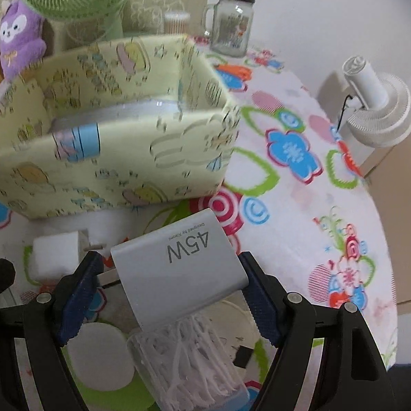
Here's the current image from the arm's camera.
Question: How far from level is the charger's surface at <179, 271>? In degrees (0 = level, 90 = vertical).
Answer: 1°

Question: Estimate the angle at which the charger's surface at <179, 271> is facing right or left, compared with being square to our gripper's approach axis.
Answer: 0°

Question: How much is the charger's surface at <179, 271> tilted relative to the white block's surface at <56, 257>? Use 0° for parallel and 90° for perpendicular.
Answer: 3°

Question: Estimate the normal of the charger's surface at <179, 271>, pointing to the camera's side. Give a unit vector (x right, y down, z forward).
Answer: [0.15, -0.43, -0.89]

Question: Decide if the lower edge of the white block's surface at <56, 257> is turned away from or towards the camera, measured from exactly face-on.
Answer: Towards the camera

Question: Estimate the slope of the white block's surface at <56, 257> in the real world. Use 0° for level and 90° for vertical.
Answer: 1°

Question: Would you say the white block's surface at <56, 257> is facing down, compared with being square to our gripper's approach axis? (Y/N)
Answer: N

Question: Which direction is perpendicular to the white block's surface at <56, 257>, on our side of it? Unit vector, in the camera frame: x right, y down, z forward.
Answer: [0.12, -0.46, -0.88]

